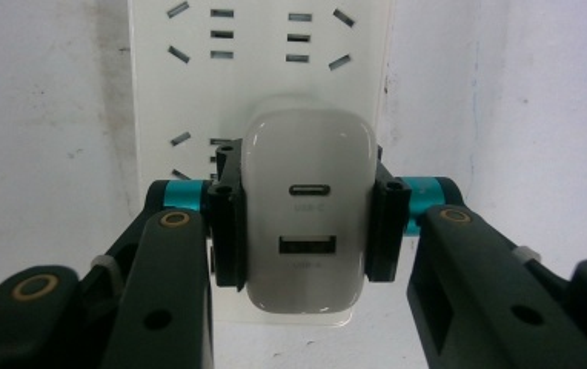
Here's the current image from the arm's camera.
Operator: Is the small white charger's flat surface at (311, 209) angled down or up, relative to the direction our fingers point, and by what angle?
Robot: up by 2°
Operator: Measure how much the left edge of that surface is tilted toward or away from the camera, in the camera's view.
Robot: toward the camera by 7°
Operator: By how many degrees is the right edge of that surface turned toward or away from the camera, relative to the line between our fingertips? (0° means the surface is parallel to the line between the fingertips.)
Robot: 0°
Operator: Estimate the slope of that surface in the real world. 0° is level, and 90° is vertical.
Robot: 0°
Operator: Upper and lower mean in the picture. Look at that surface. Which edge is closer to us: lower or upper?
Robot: the upper edge
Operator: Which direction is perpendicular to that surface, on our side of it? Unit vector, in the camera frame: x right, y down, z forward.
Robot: (0.07, 0.27, -0.96)
